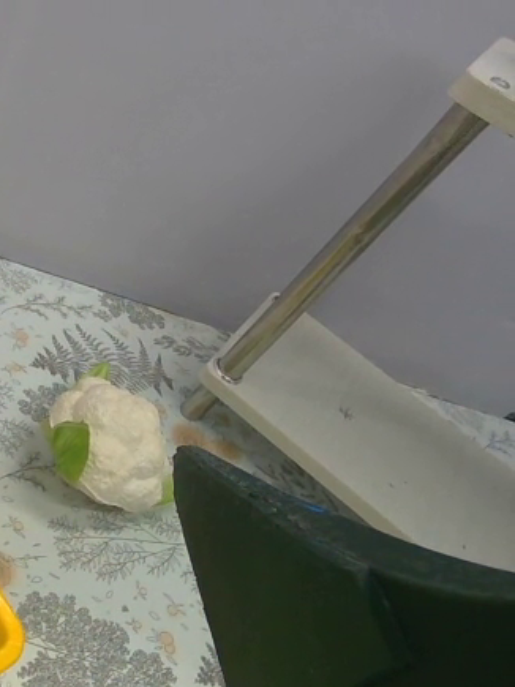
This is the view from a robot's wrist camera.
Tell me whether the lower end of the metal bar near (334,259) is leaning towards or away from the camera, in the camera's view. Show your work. Ends: lower (224,375); upper (472,113)
Axis, upper to lower (right, down, forward): x=-0.56, y=0.63, z=0.53
Result: away from the camera
